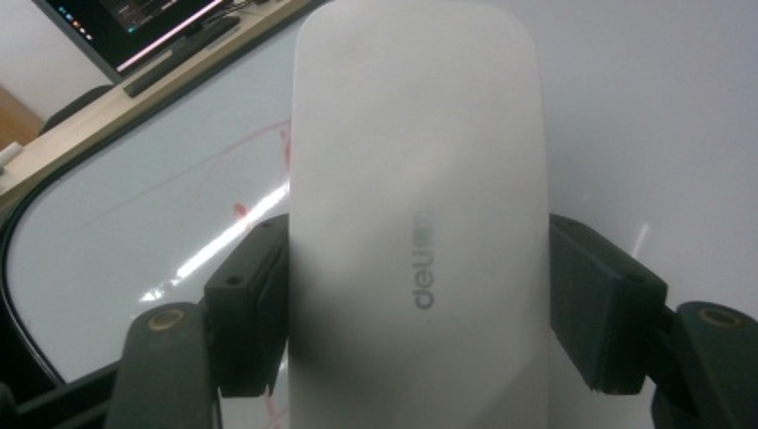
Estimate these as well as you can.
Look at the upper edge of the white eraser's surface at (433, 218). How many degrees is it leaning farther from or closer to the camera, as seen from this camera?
farther from the camera by 6°

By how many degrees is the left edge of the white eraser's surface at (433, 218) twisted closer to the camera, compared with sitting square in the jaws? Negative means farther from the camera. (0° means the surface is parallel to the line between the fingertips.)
2

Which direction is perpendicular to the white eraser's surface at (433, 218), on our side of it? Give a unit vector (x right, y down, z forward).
(0.04, -0.11, -0.99)

